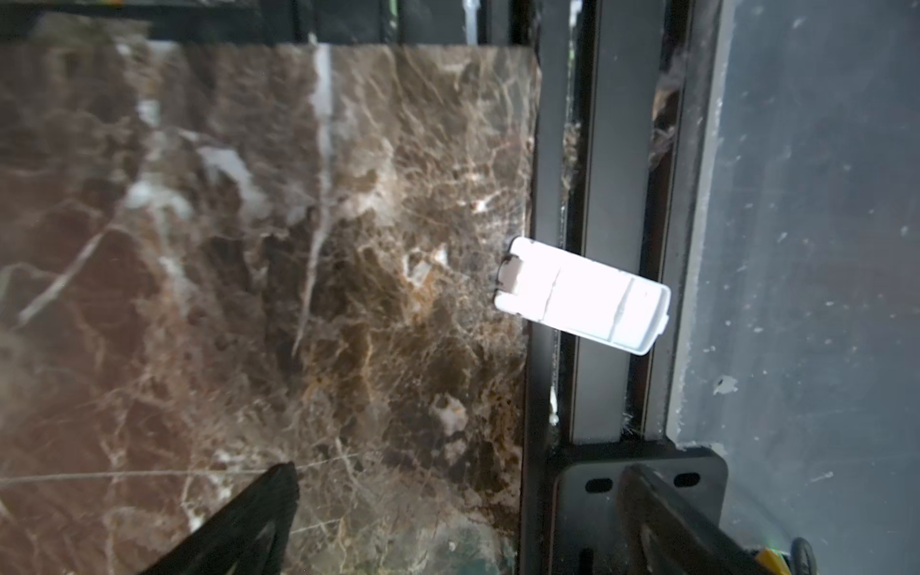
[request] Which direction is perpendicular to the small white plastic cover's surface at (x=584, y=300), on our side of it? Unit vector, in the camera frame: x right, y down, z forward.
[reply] (0.07, 0.15, -0.99)
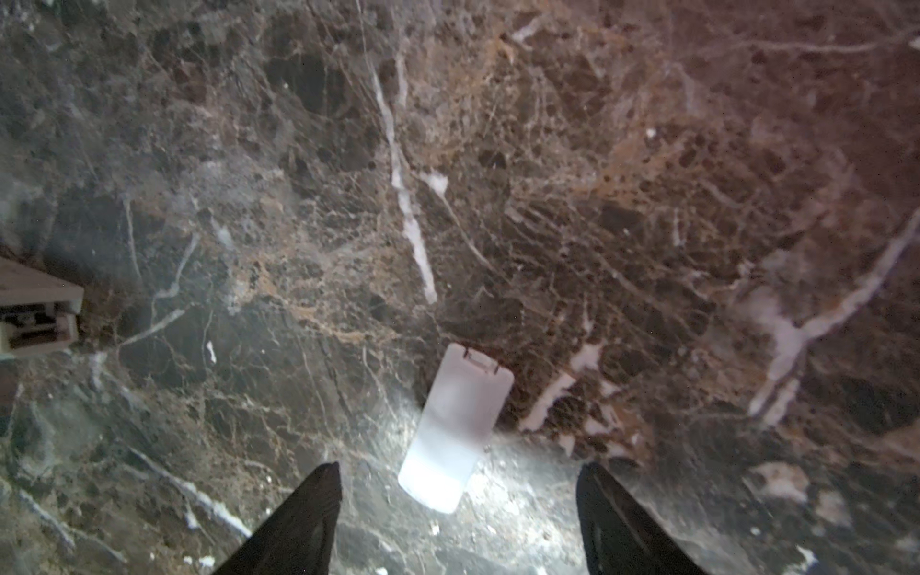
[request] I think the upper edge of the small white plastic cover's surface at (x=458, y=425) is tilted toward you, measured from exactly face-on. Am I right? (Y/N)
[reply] Y
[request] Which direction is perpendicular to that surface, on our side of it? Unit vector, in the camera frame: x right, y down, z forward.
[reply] (-0.24, 0.16, -0.96)
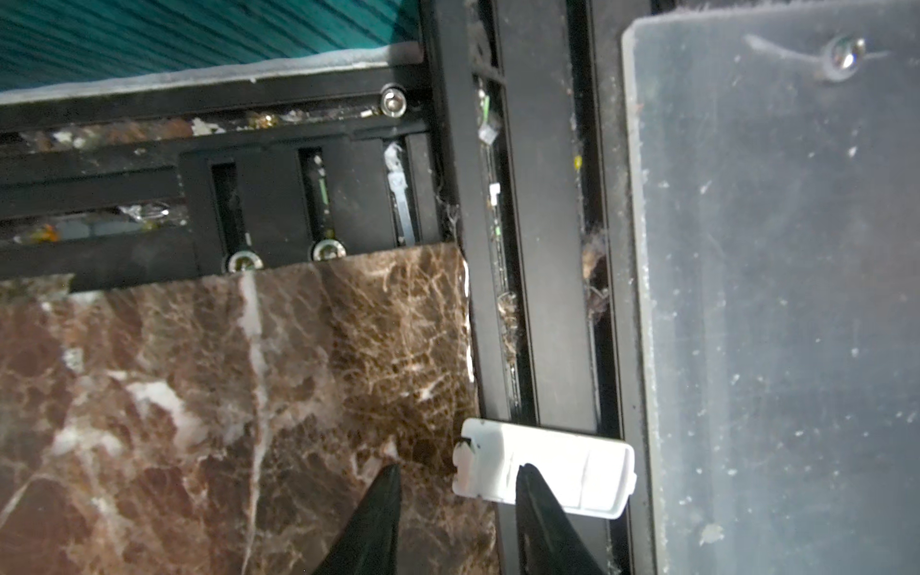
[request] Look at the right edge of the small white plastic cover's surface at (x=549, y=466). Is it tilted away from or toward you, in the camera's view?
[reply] Away from me.
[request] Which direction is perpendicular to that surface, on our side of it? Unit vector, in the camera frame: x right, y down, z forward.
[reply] (0.09, 0.04, -1.00)
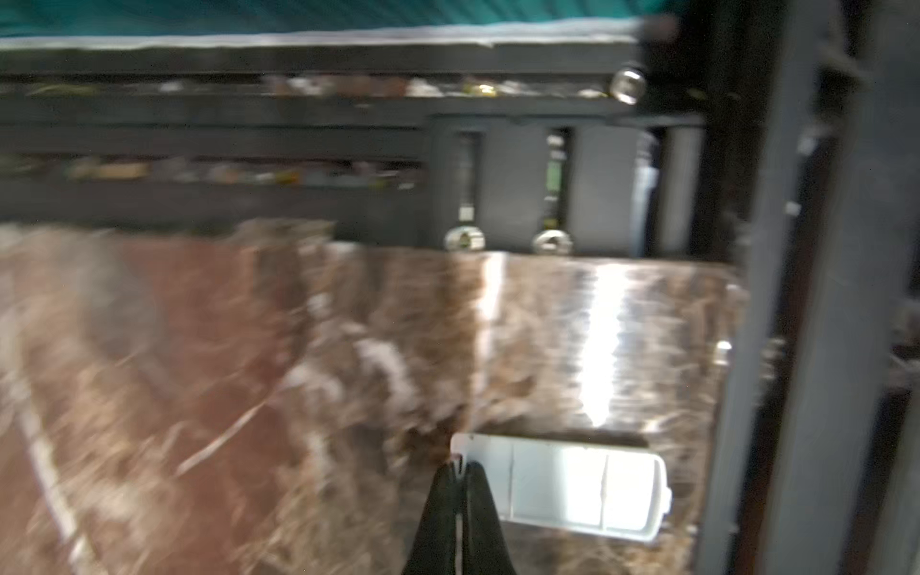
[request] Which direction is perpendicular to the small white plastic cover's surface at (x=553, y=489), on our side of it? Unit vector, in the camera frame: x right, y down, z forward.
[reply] (-0.20, -0.01, -0.98)
